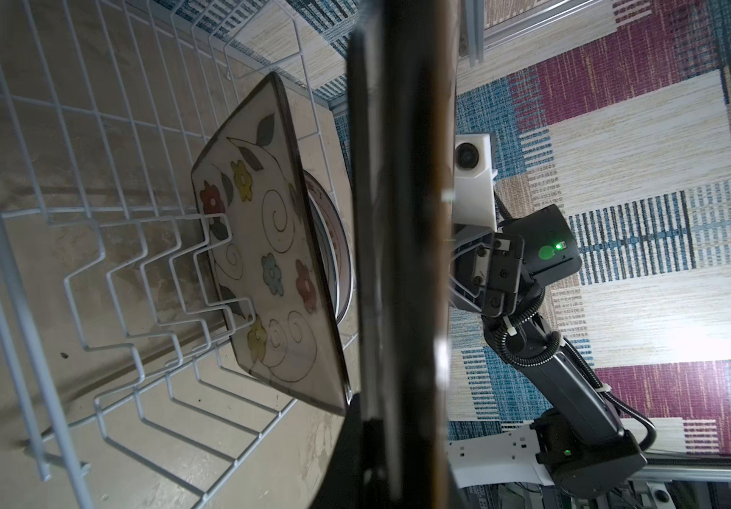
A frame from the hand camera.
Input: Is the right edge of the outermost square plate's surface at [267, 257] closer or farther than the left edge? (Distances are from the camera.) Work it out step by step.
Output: Normal (right, down, forward): x=-0.71, y=0.20, z=-0.68
Result: closer
